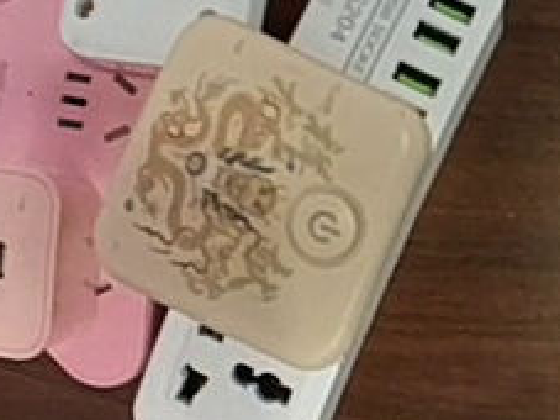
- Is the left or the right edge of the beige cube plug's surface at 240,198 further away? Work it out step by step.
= Normal (right, down, forward): x=-0.15, y=0.02, z=-0.99
Result: The left edge
